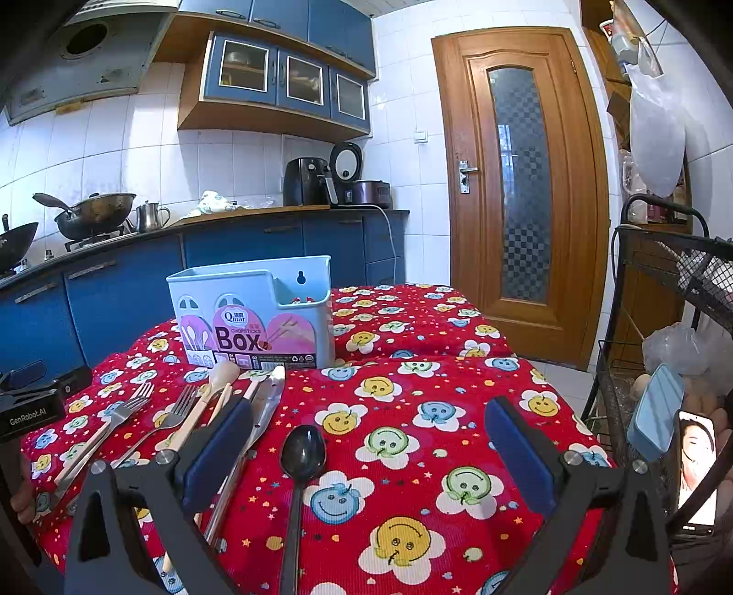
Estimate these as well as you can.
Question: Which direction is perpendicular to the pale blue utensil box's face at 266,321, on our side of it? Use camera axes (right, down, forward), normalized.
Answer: x=0.04, y=0.29, z=-0.96

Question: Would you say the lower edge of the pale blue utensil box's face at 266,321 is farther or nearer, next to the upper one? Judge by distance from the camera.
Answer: Farther.

